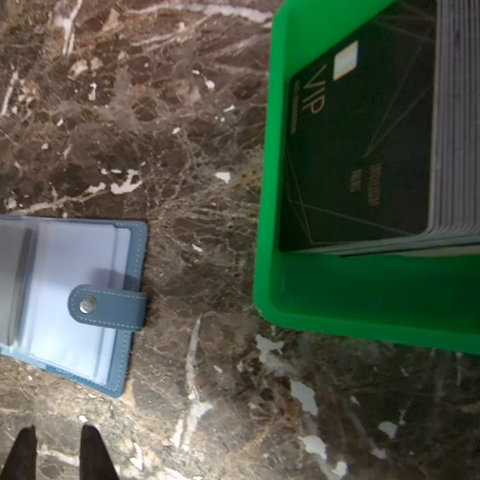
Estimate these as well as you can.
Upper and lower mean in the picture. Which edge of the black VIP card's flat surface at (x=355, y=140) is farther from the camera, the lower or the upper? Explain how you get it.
Normal (right, down, forward): (-0.76, -0.17, -0.63)
Result: upper

